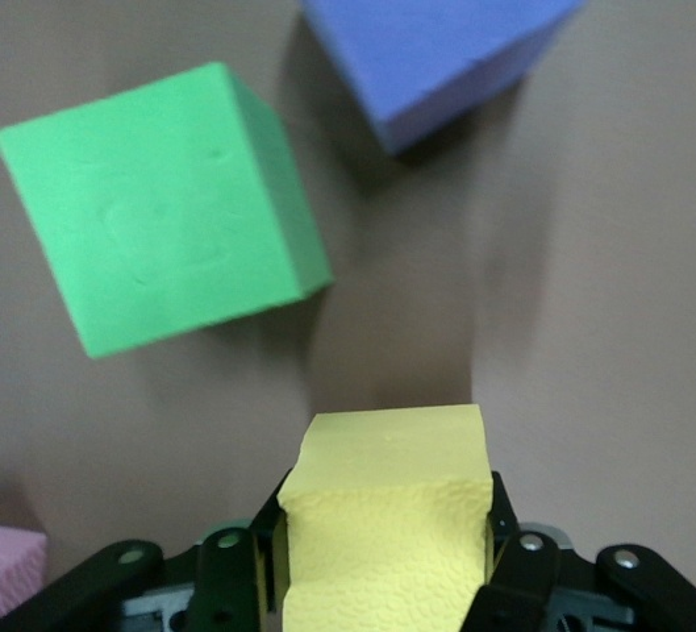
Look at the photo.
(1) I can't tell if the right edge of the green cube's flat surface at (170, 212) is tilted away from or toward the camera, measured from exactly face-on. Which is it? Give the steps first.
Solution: Normal (right, down, forward): [-0.11, 0.17, -0.98]
Result: Toward
